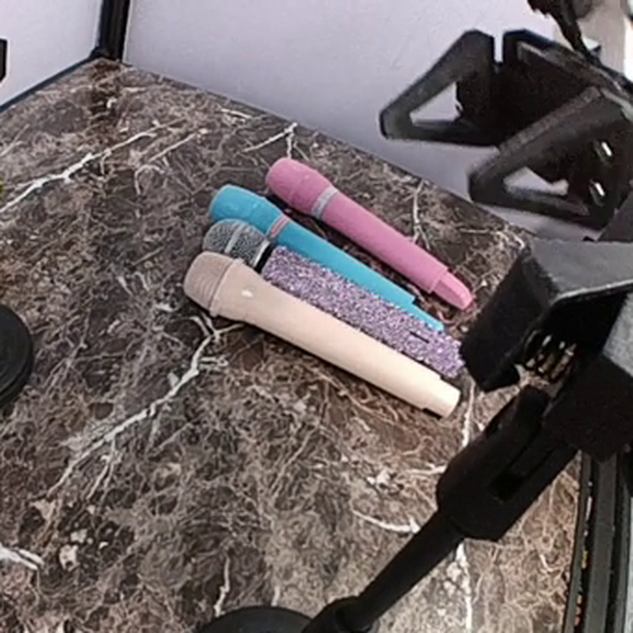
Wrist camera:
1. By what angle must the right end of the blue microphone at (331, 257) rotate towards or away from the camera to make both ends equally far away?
Turn it 6° away from the camera.
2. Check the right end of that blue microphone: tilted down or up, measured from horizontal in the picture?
Down.
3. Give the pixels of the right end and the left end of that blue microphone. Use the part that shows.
(443, 327) and (217, 192)
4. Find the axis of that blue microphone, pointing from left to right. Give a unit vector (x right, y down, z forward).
[0.85, 0.52, -0.08]
